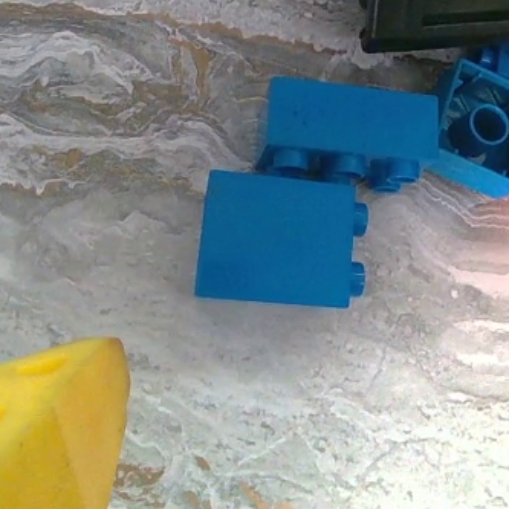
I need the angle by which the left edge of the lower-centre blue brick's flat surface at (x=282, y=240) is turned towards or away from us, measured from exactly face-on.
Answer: towards us by 8 deg
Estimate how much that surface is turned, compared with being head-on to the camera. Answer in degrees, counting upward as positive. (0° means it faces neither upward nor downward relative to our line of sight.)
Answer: 6
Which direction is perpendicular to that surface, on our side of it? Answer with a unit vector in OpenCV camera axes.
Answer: (0.09, -0.08, -0.99)
